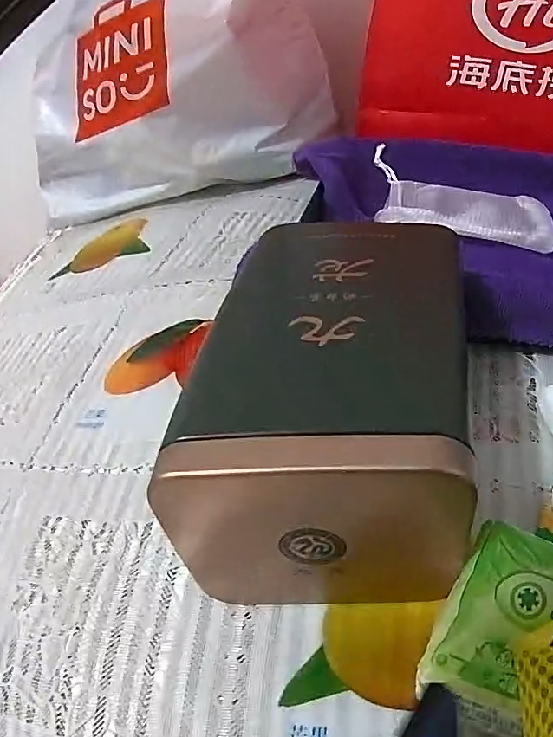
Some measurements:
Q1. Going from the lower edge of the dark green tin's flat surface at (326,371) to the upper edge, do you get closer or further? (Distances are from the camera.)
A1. further

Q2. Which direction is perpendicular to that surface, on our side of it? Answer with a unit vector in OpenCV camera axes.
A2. [-0.15, -0.76, -0.64]

